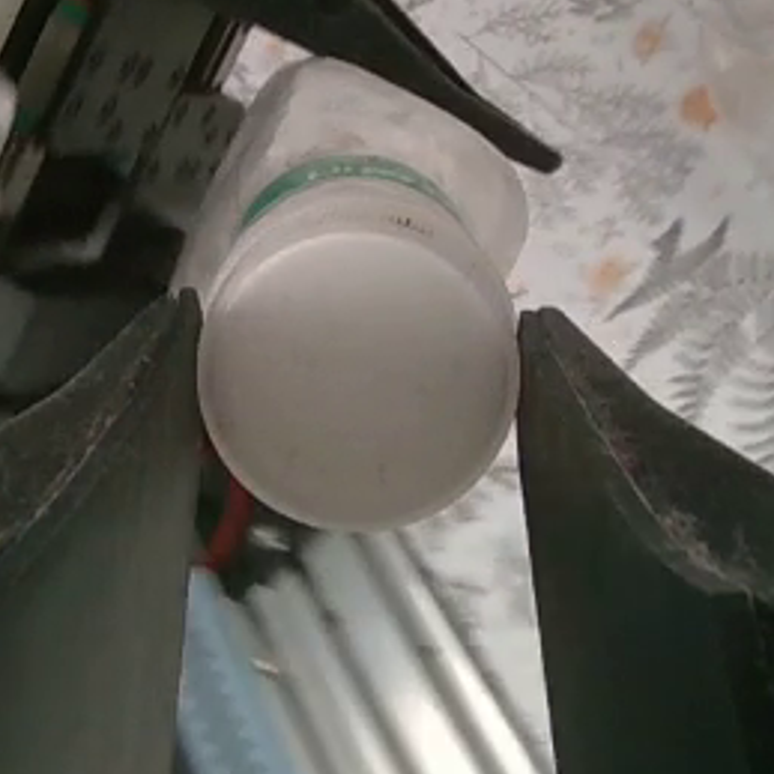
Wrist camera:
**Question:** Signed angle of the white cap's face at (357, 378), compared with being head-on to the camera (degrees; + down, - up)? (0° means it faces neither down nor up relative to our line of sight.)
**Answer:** 18

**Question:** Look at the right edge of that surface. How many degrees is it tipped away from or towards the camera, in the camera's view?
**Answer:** Towards by 3 degrees

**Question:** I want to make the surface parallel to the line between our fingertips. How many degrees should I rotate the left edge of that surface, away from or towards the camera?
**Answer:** Turn it towards the camera by 1 degree

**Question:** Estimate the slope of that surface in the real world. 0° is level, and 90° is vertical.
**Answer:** 47 degrees

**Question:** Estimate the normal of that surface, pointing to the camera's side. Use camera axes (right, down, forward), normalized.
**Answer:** (-0.02, 0.31, -0.95)

